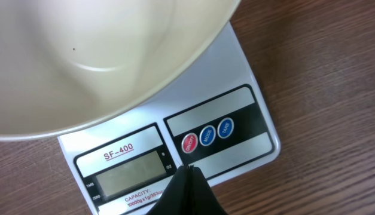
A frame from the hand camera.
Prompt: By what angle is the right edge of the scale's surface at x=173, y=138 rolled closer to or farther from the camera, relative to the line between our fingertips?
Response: farther by 1°

